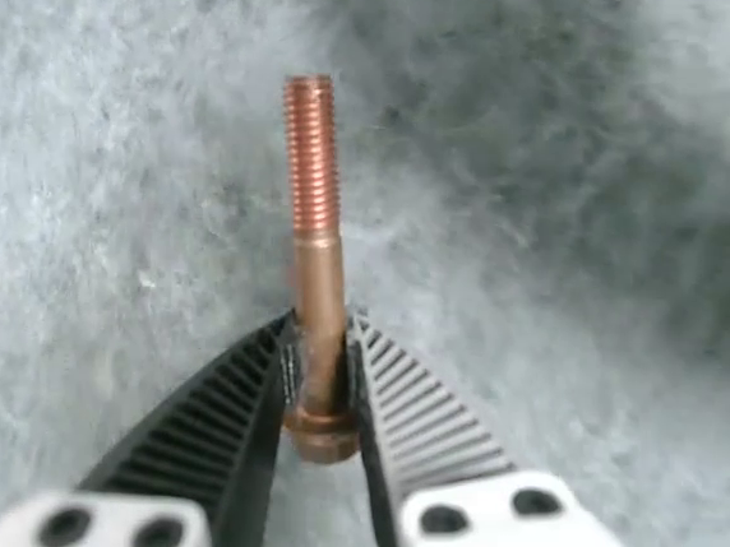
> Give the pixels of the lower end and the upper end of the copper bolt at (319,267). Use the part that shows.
(326,462) and (312,76)
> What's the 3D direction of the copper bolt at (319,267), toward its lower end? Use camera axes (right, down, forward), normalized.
(0.03, 0.99, 0.14)
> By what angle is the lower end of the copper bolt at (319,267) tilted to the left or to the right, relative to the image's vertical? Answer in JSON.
{"direction": "right", "degrees": 2}
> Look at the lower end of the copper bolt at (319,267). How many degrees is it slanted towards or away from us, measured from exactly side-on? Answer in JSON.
{"direction": "away", "degrees": 8}
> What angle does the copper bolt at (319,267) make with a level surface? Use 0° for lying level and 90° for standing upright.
4°
